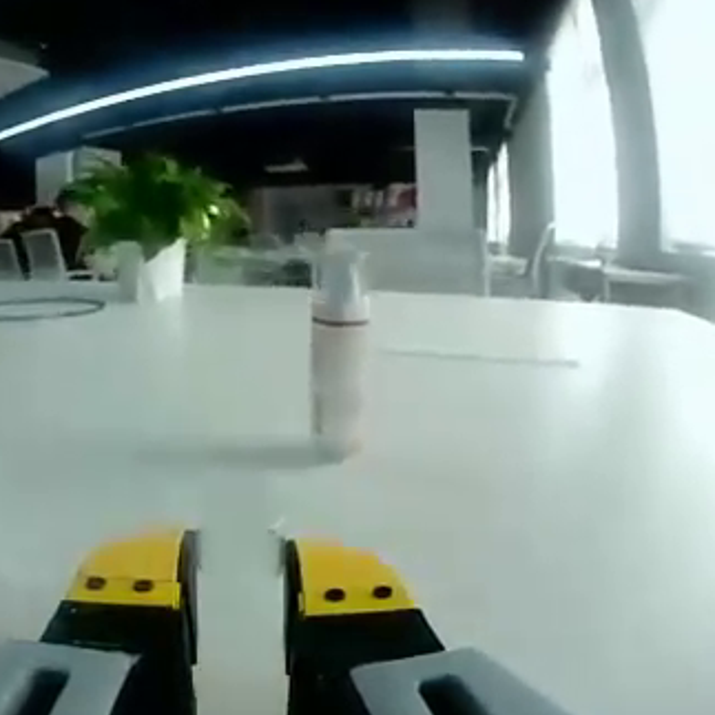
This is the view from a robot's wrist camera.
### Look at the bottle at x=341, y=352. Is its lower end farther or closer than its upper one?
Farther.

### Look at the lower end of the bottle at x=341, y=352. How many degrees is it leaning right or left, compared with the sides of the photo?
2 degrees left.

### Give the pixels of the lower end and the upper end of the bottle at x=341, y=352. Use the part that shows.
x=336, y=459 and x=343, y=244

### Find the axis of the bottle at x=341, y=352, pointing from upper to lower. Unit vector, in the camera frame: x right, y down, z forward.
(-0.04, 0.98, 0.20)

